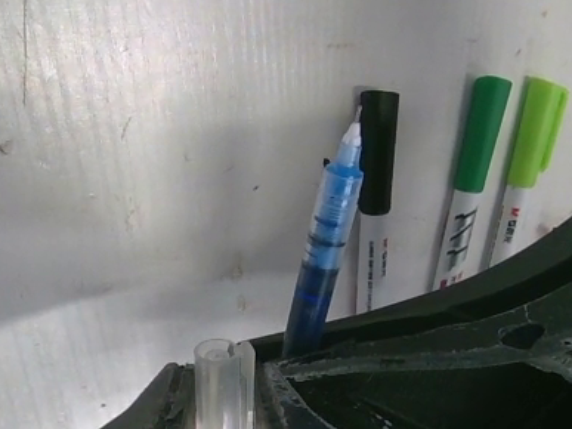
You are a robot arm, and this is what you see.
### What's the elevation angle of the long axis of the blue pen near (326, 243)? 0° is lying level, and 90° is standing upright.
6 degrees

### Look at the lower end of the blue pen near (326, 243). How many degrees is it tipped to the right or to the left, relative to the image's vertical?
to the left by 14 degrees

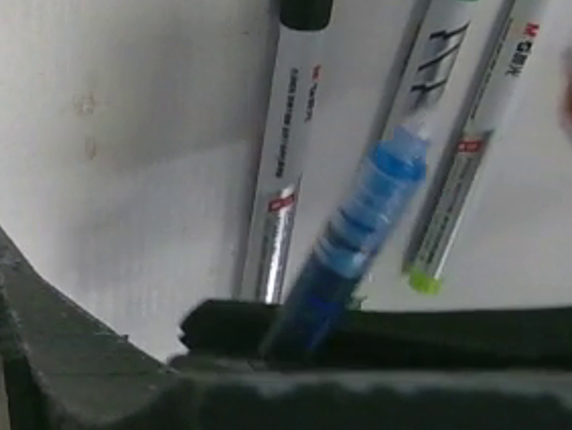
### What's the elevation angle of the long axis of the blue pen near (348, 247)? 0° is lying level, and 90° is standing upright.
13 degrees

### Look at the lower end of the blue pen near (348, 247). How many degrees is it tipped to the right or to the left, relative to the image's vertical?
to the left by 31 degrees

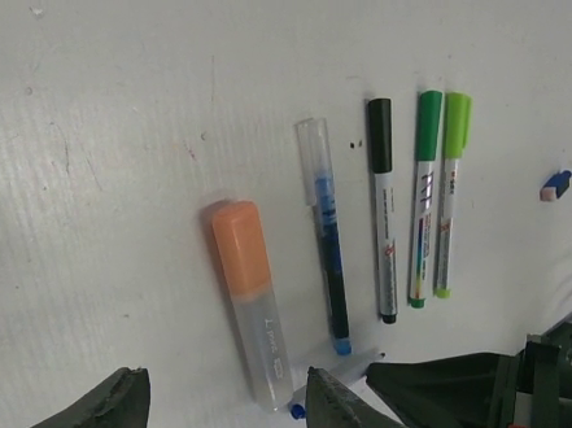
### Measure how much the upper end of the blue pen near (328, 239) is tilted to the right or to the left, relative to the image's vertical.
to the left by 8 degrees

